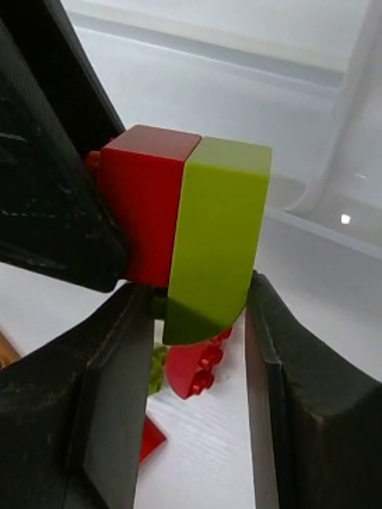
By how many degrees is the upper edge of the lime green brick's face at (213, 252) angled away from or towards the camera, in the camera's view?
Towards the camera by 21 degrees.
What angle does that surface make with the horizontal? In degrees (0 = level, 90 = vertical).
25 degrees.
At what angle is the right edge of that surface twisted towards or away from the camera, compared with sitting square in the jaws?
Towards the camera by 4 degrees.
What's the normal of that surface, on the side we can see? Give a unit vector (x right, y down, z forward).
[-0.12, 0.35, -0.93]
